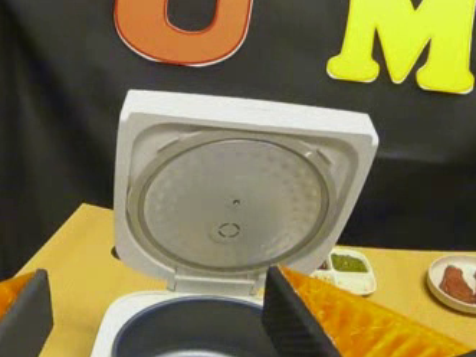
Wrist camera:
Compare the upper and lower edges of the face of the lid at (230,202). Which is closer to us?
the upper edge
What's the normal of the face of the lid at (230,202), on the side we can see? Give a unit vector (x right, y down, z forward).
(0.04, 0.59, -0.81)
